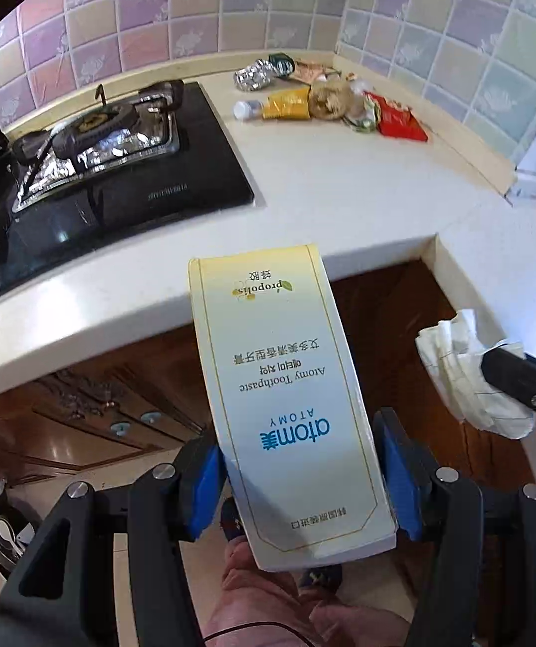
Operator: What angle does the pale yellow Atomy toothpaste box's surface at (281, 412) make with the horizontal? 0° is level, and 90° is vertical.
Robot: 11°
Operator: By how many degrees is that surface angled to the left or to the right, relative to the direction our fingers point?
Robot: Right by 10°
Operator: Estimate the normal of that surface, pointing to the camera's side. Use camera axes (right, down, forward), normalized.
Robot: [0.06, -0.29, -0.95]
